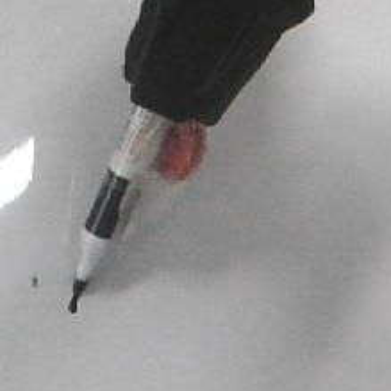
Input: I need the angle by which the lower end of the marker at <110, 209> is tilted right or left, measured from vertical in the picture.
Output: 24° left.
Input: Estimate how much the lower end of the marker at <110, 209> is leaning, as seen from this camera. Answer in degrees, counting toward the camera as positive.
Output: -34
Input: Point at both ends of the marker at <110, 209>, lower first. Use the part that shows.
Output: <65, 311> and <152, 112>
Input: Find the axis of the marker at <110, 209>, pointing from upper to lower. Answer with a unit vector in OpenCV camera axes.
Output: x=-0.33, y=0.79, z=0.51
